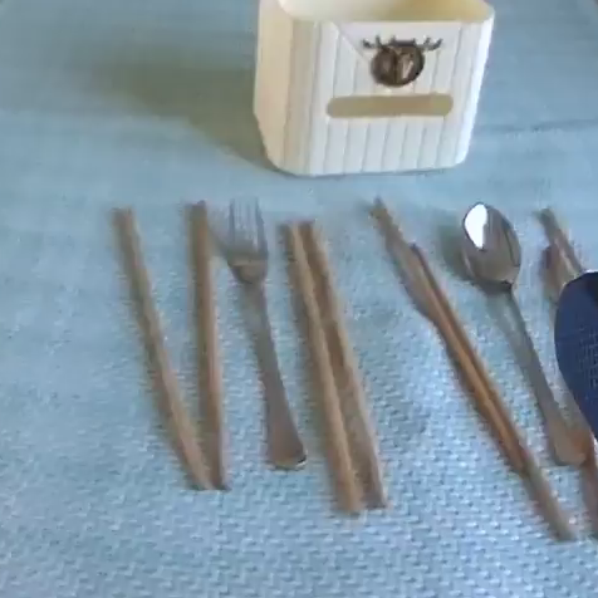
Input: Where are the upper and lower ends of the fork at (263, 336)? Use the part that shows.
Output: (237, 203) and (289, 468)
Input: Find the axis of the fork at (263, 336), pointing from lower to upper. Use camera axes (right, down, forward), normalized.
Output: (-0.18, -0.67, 0.72)
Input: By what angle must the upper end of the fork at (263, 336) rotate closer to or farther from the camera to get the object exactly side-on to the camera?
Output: Turn it closer to the camera by 46 degrees
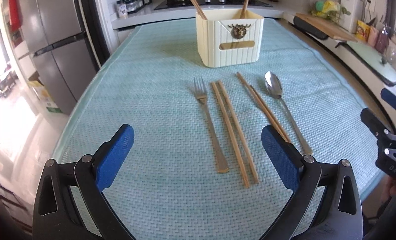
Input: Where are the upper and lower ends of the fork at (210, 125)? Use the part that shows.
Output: (196, 77) and (224, 173)
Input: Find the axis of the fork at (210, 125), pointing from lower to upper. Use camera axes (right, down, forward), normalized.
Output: (-0.18, -0.77, 0.62)
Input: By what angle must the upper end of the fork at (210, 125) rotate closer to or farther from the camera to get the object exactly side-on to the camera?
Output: Turn it closer to the camera by 39 degrees
